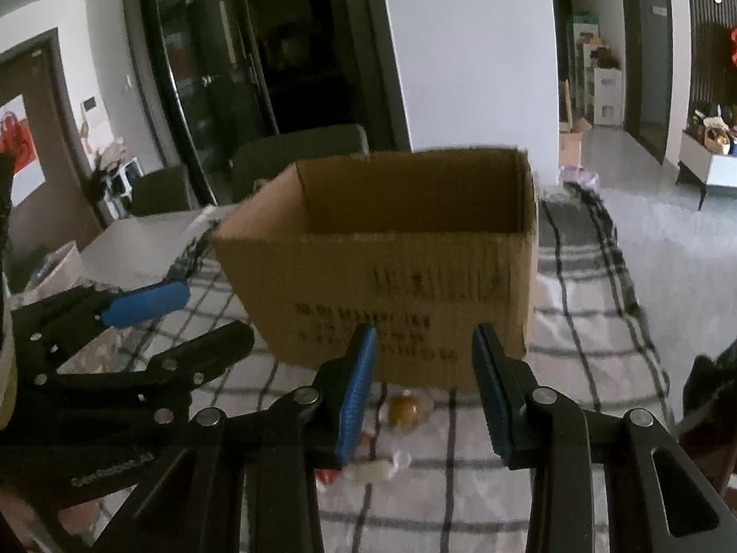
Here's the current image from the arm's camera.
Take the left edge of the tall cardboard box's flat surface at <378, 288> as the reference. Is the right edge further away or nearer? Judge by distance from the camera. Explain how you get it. Normal (right, down, forward): (-0.34, 0.64, -0.69)
Result: nearer
